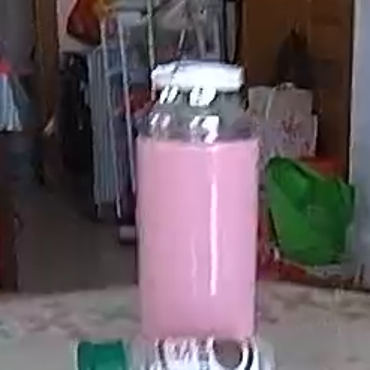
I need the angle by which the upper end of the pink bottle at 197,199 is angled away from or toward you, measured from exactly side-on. toward me by 7 deg
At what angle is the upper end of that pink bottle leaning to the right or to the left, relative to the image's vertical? to the left by 2 deg
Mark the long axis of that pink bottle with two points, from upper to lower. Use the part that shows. 193,61 and 201,339
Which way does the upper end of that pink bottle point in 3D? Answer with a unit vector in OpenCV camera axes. [-0.02, -0.99, -0.10]
